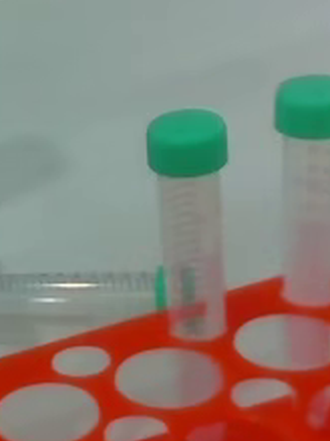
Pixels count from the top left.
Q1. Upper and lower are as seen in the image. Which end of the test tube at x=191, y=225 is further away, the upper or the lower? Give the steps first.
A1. Ends: upper x=185, y=111; lower x=197, y=341
Axis, lower to upper (right, down, forward): x=-0.05, y=-0.81, z=-0.58
Result: Lower.

